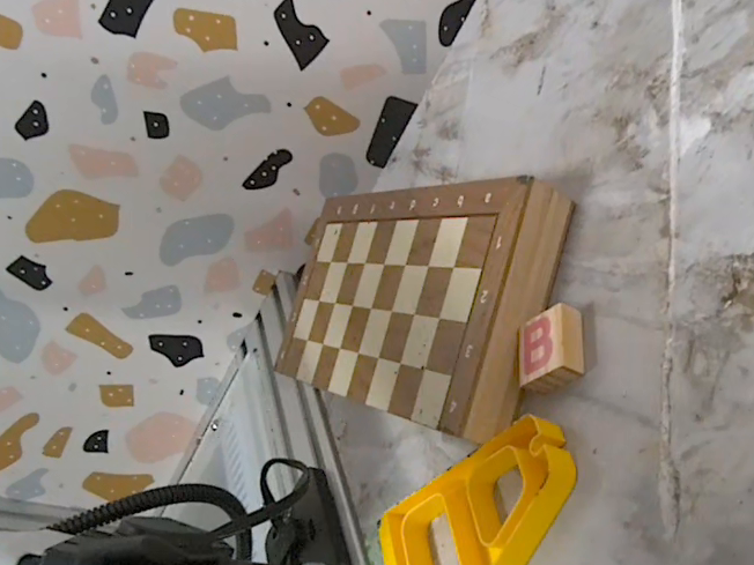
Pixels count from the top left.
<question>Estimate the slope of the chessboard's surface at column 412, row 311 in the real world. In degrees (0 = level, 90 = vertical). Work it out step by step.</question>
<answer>Normal (right, down, forward): [-0.84, -0.33, -0.43]
Up: [-0.84, -0.33, -0.43]
Result: 0 deg</answer>
